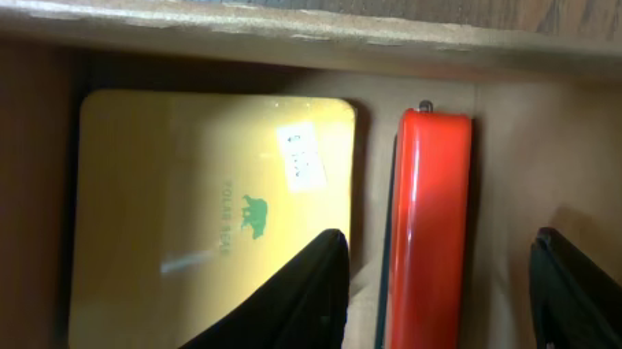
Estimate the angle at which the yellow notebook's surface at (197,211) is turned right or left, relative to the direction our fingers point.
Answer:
15° right
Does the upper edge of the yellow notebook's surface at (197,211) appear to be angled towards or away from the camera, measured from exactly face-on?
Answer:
Towards the camera
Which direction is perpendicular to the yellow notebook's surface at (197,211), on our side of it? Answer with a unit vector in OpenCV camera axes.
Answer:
x=-0.03, y=0.17, z=-0.99
